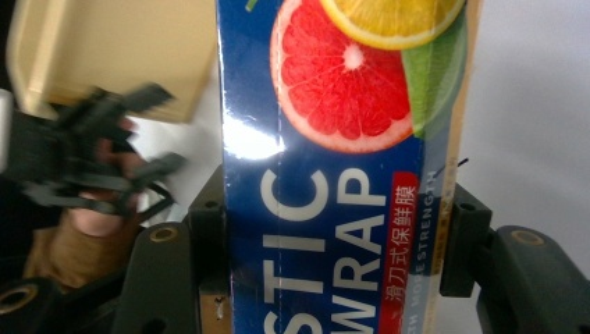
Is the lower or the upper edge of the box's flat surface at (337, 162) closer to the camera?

Upper.

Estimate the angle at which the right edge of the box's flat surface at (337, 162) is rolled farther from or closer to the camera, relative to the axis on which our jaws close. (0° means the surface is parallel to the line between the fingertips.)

8° closer.

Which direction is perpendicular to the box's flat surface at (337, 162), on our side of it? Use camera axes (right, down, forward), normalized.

x=-0.13, y=0.25, z=-0.96

